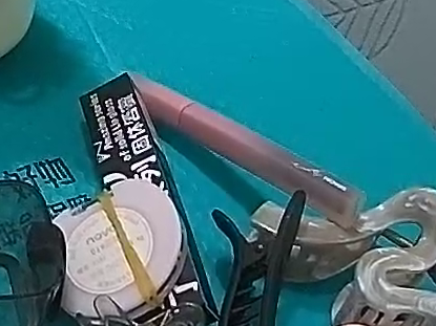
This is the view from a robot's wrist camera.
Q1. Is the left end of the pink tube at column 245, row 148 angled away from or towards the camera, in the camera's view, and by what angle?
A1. away by 21°

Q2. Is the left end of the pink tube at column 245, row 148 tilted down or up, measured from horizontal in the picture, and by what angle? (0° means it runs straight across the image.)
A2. up by 28°

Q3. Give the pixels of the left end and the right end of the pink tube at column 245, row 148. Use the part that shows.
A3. column 127, row 87 and column 360, row 212

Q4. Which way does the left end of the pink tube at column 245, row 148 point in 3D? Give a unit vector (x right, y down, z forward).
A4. [-0.82, -0.44, 0.37]

